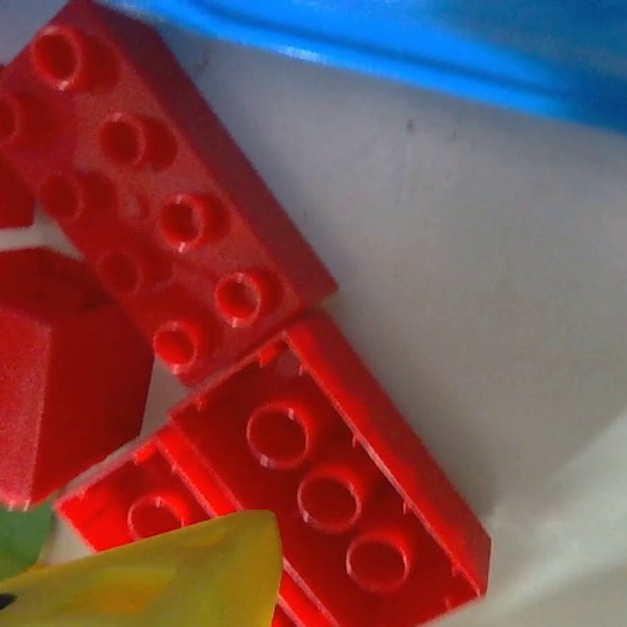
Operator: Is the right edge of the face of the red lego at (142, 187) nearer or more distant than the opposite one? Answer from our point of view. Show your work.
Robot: Normal (right, down, forward): (-0.34, 0.21, -0.92)
Result: Nearer.
